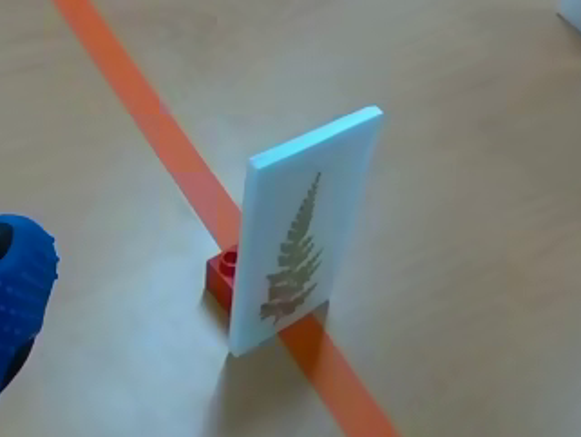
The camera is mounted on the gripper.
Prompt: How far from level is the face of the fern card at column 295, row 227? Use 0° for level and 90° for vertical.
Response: 84°

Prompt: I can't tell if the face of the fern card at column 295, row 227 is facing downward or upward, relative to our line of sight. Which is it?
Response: downward

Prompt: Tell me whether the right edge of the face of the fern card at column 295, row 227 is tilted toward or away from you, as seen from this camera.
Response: away from me

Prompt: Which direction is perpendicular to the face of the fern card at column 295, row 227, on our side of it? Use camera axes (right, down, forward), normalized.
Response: x=0.61, y=0.63, z=-0.48

